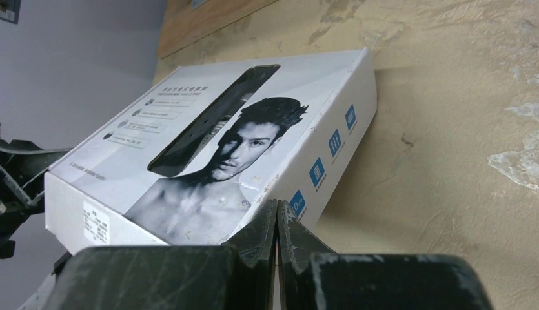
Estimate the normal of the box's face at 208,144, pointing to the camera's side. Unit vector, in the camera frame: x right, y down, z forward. [-0.36, -0.71, -0.61]
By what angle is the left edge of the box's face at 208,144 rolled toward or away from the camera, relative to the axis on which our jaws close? Away by 20°.
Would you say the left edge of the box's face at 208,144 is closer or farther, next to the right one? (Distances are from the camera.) Farther.
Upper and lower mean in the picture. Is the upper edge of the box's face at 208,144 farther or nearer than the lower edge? Farther.
